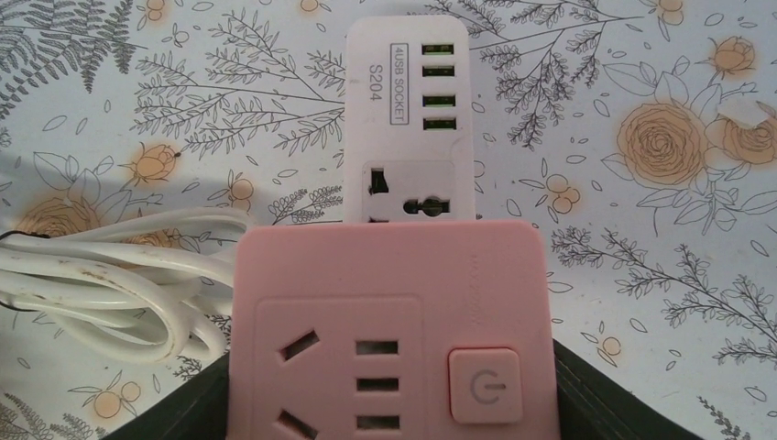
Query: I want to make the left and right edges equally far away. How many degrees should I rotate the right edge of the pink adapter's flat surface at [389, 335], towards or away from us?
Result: turn it away from us by 2°
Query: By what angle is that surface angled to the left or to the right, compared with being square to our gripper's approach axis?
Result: 0°
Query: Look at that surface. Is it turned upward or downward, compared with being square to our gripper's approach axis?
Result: up
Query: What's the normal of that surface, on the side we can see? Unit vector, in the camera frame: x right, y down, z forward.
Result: x=-0.04, y=-0.15, z=-0.99
